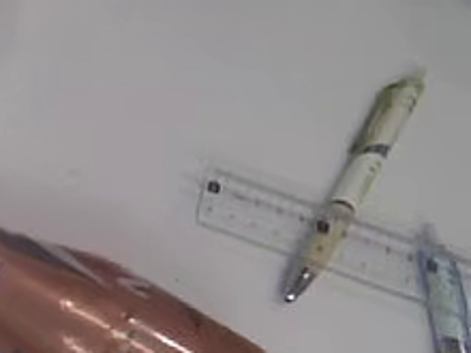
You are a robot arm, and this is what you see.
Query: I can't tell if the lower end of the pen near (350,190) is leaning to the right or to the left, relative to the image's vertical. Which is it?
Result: Left.
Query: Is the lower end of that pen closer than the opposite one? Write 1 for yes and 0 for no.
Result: 1
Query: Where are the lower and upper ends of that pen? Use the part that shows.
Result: (290,303) and (413,68)
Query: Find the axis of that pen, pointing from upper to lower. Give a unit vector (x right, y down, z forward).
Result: x=-0.35, y=0.67, z=-0.66
